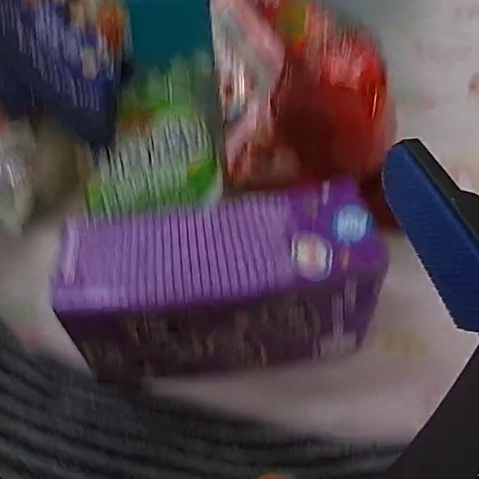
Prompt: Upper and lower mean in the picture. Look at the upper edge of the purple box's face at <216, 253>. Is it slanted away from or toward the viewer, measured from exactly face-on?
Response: Away

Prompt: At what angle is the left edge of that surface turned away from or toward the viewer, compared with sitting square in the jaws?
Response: Away by 8°

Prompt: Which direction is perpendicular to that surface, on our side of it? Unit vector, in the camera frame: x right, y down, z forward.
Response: (-0.06, -0.56, -0.82)

